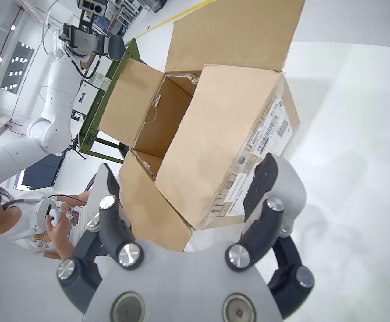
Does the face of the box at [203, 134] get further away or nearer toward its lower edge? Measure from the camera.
Nearer.
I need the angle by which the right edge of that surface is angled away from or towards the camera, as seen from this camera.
Towards by 37°.
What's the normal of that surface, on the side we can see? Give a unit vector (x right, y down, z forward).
[-0.61, -0.18, -0.77]
